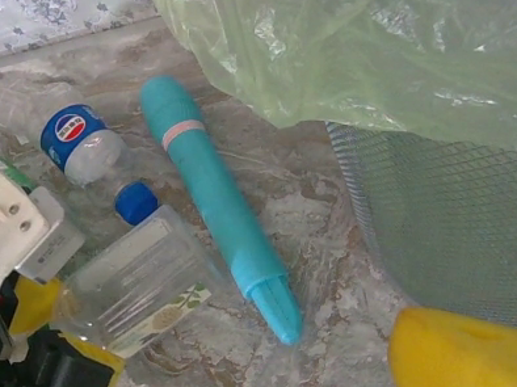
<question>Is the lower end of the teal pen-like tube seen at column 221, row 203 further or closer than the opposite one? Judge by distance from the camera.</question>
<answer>closer</answer>
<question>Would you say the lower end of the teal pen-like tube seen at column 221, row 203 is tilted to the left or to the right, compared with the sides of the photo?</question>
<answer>right</answer>
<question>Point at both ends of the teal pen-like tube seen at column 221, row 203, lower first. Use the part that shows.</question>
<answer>column 297, row 341 and column 151, row 79</answer>
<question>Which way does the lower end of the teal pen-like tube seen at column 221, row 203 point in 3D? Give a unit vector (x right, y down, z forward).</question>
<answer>(0.46, 0.76, -0.45)</answer>
